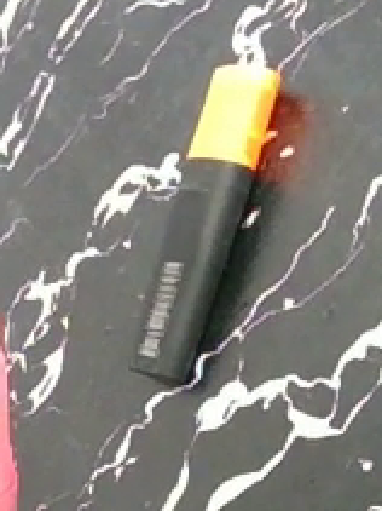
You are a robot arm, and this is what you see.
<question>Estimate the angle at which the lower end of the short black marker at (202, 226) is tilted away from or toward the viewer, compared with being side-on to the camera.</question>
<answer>Toward by 10 deg</answer>
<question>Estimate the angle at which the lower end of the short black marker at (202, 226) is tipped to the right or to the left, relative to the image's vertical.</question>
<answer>Left by 18 deg</answer>
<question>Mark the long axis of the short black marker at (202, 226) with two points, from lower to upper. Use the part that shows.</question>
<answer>(154, 378) and (254, 64)</answer>
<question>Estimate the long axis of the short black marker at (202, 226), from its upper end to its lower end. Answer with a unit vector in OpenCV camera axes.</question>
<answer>(-0.29, 0.94, -0.15)</answer>
